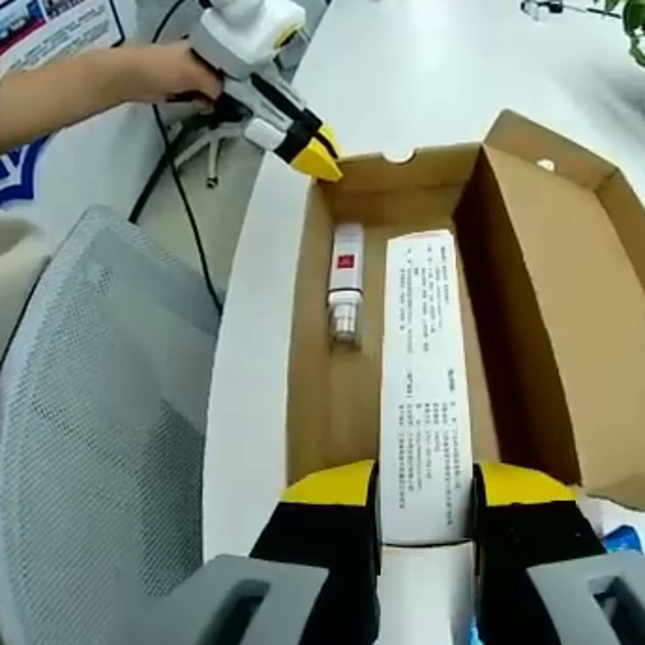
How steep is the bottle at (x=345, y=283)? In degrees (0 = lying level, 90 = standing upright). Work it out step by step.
Ends: lower (x=343, y=343); upper (x=349, y=223)
Axis, upper to lower (right, down, forward): x=-0.06, y=0.90, z=-0.44
Up: x=-0.26, y=-0.51, z=-0.82
Result: 5°.
